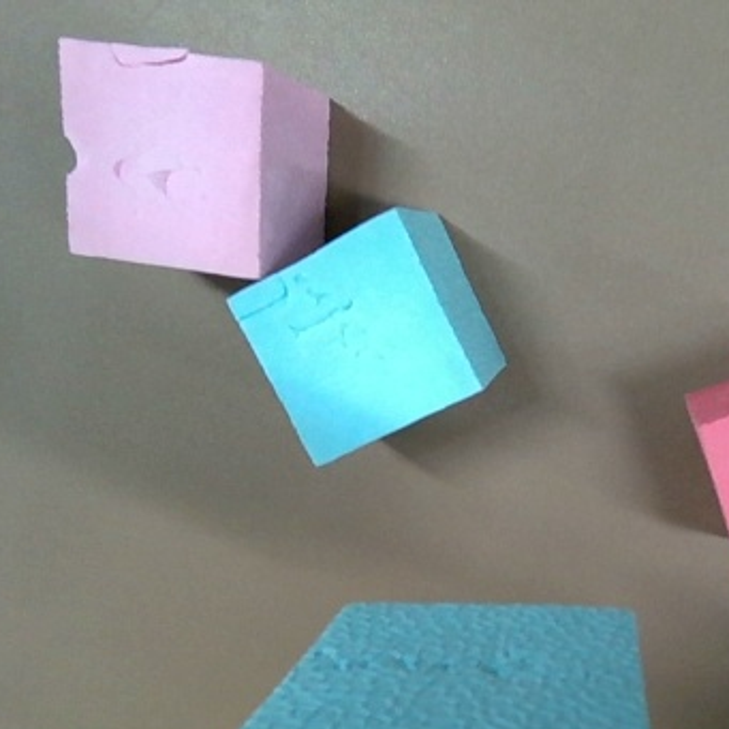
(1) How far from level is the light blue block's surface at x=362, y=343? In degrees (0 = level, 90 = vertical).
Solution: 1°
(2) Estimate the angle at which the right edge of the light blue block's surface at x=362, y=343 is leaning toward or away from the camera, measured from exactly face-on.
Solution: 18° toward the camera
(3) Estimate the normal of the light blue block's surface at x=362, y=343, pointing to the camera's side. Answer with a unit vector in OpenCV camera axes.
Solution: (-0.31, 0.14, -0.94)
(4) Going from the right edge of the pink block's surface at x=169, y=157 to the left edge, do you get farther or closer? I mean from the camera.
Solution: farther
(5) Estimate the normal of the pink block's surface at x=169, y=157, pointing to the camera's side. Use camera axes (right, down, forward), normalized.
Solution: (-0.31, 0.13, -0.94)
